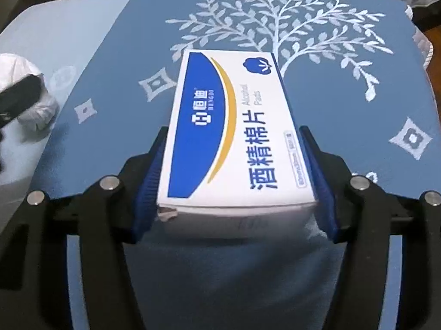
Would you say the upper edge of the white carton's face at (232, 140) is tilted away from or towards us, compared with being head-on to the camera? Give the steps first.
Normal (right, down, forward): (0.05, -0.57, -0.82)
Result: Away
